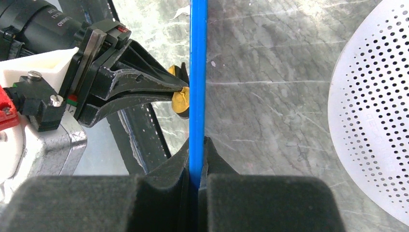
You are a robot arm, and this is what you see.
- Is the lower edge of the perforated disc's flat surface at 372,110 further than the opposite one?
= Yes.
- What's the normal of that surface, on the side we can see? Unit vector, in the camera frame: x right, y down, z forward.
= (-0.51, 0.21, -0.83)
